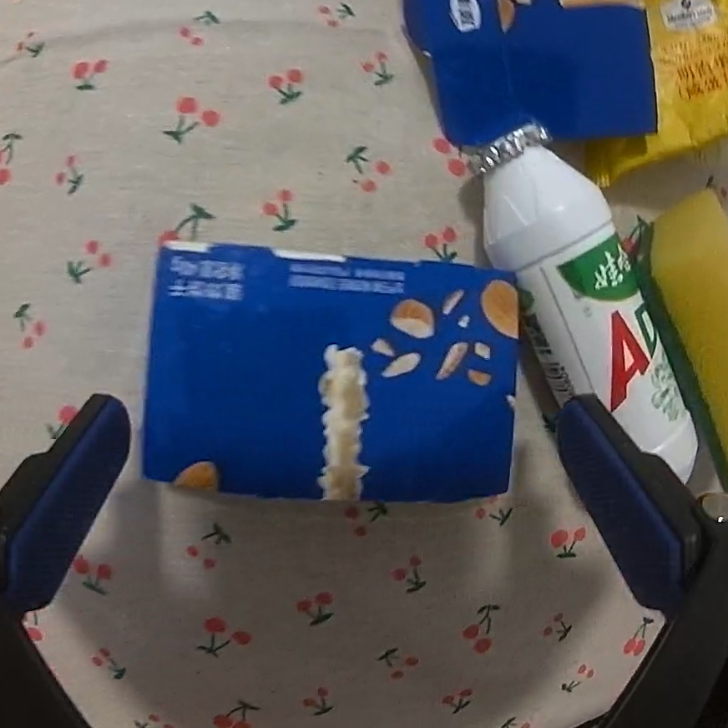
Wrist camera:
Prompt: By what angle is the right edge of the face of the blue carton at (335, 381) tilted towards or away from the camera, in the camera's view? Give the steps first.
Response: Normal (right, down, forward): (0.19, 0.02, -0.98)
Result: away by 8°

